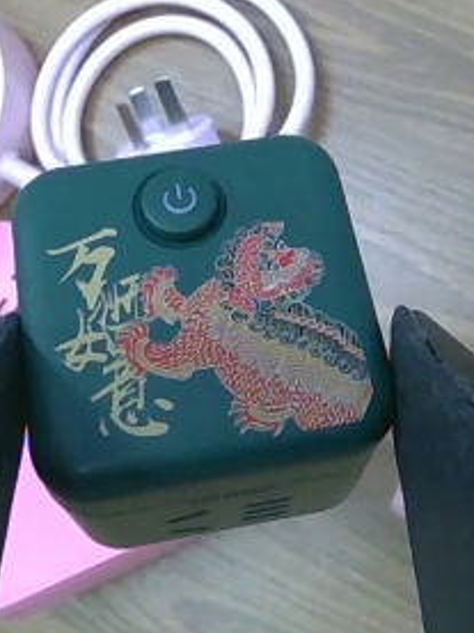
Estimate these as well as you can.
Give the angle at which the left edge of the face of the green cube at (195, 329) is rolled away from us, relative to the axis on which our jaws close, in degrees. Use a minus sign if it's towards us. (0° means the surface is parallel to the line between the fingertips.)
-3
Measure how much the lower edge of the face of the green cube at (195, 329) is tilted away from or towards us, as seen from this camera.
towards us by 20 degrees
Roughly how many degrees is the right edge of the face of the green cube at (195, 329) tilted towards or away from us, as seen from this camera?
0 degrees
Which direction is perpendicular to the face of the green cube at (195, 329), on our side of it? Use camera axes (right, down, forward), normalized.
[0.04, -0.35, -0.94]
